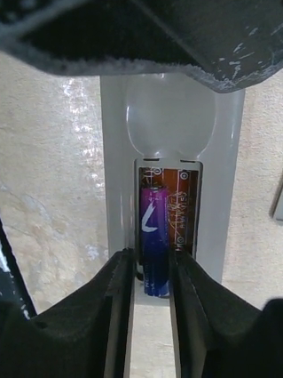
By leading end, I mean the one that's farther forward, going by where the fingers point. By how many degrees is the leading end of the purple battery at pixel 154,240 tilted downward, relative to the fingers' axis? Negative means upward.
-56
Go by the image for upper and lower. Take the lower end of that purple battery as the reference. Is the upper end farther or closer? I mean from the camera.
closer
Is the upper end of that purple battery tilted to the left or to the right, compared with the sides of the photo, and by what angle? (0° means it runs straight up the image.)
left by 1°
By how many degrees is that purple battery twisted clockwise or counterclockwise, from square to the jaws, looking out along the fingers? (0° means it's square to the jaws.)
CCW by 2°
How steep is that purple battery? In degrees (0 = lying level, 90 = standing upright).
15°
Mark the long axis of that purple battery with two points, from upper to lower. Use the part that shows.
153,187 and 156,295
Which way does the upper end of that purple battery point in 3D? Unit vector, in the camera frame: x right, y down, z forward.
[-0.03, -0.96, -0.27]
